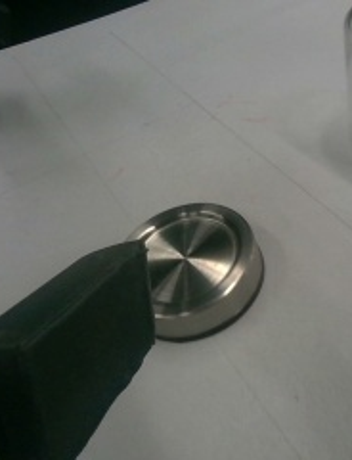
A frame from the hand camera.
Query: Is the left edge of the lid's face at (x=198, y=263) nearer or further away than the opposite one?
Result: further away
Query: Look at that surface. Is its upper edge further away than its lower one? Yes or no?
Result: yes
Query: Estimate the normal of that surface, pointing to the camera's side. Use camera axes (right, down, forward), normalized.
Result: (-0.37, -0.64, -0.67)
